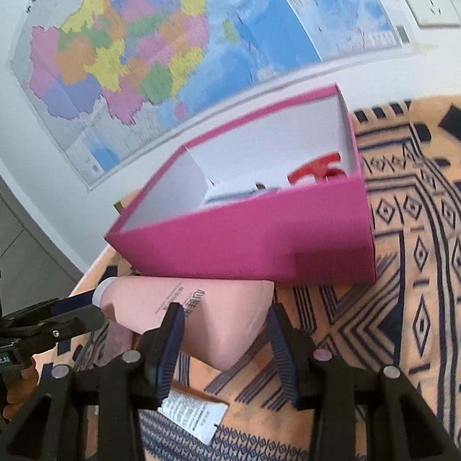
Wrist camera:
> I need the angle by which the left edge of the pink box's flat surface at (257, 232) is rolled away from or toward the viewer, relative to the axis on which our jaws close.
19 degrees away from the viewer
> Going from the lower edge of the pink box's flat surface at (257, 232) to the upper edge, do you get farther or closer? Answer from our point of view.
closer
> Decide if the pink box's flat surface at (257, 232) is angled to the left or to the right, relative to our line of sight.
to the left
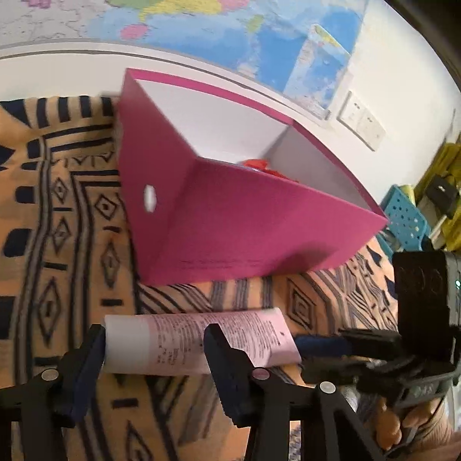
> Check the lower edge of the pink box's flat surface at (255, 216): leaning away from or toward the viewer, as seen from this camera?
away from the viewer
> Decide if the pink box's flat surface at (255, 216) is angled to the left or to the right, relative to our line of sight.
to the right
